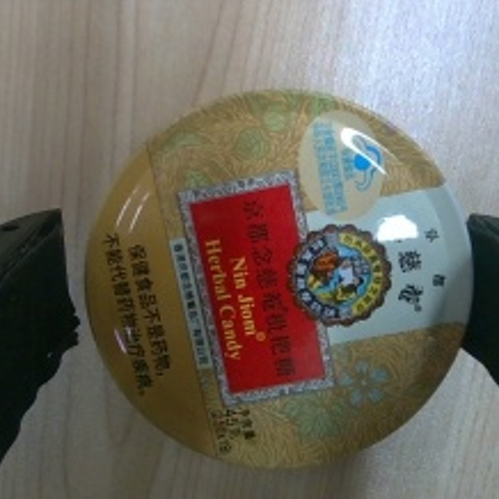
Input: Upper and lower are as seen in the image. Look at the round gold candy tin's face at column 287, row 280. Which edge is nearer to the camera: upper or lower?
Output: Upper
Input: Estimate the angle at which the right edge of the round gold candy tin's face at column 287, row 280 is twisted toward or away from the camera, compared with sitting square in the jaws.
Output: 3° toward
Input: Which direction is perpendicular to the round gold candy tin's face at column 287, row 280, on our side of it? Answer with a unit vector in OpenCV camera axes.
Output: [0.02, 0.16, -0.99]
